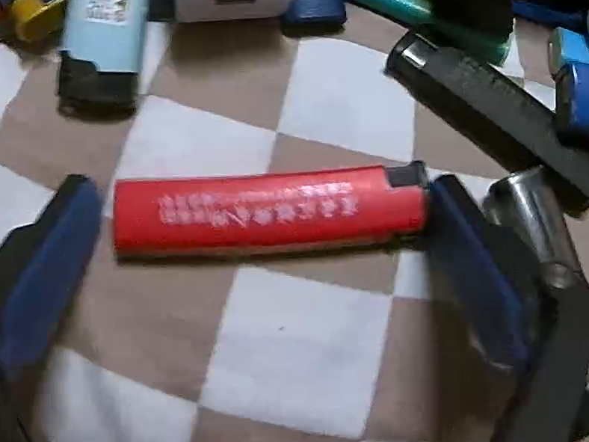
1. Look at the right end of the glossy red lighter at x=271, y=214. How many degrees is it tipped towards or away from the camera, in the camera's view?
6 degrees away
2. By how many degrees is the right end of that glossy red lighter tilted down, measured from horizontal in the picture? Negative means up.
-3
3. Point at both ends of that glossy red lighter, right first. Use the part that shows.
x=429, y=200 and x=113, y=216
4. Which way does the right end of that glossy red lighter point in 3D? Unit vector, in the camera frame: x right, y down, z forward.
[0.99, -0.06, 0.14]
